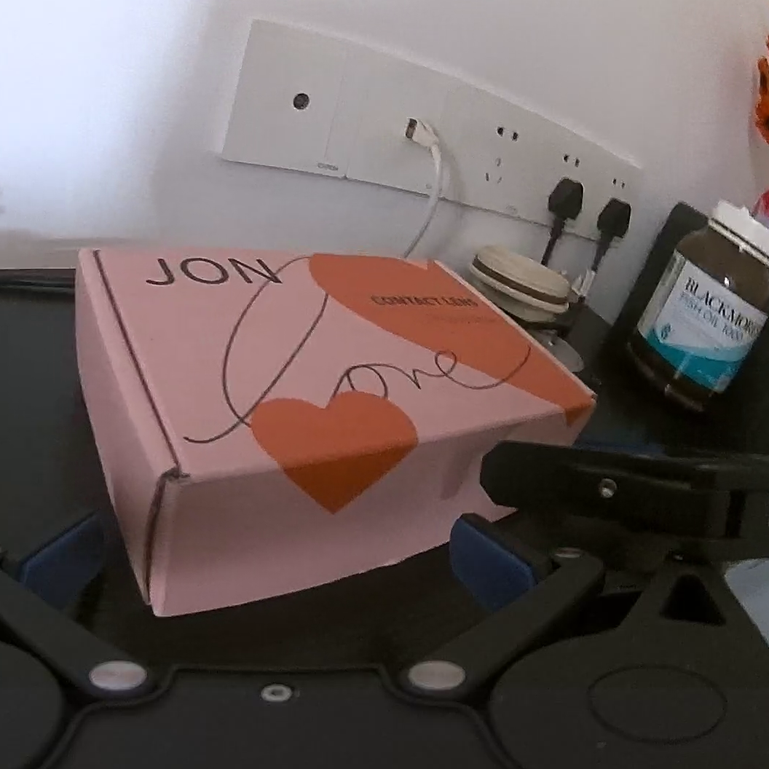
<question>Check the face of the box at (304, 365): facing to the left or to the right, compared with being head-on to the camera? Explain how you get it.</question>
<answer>Normal (right, down, forward): [0.33, -0.77, -0.54]
Result: Right.</answer>
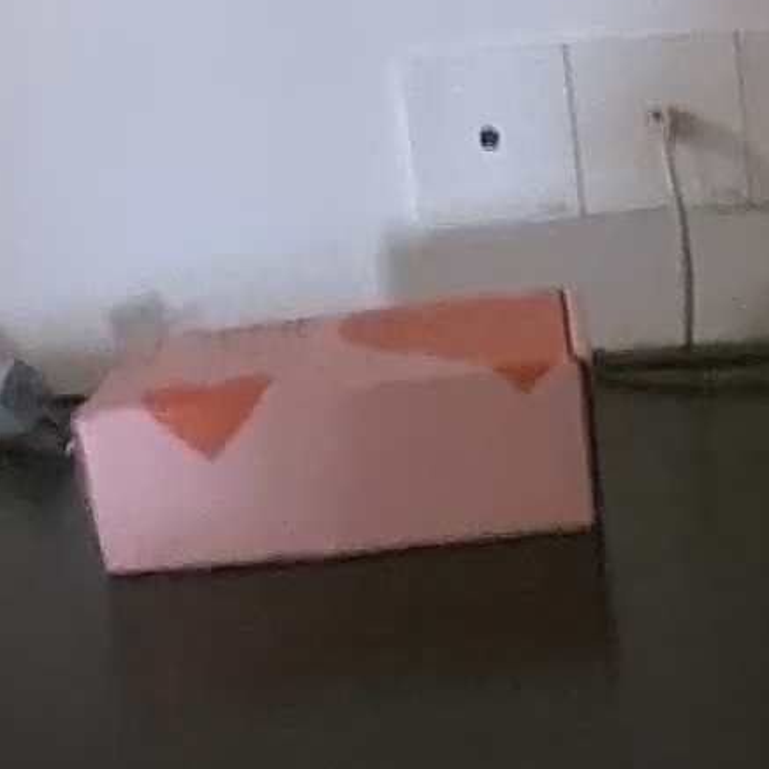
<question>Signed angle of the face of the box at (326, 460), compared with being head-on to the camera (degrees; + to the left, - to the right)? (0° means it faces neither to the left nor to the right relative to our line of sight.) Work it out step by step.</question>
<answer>Normal (right, down, forward): [-0.10, 0.23, -0.97]
Result: 9</answer>
